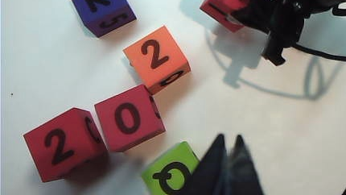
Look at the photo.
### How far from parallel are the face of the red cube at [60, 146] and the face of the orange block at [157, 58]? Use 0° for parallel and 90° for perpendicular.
1°

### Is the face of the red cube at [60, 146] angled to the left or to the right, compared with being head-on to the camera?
left

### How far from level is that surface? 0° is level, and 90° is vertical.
1°

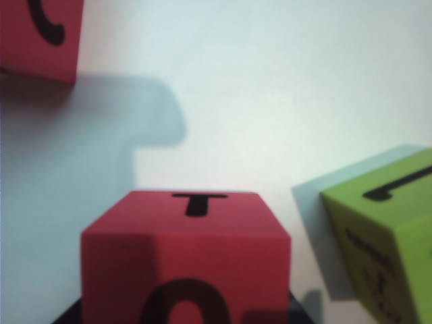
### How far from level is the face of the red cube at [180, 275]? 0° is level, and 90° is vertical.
1°

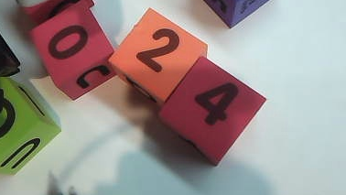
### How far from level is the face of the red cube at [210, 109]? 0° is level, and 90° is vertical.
1°

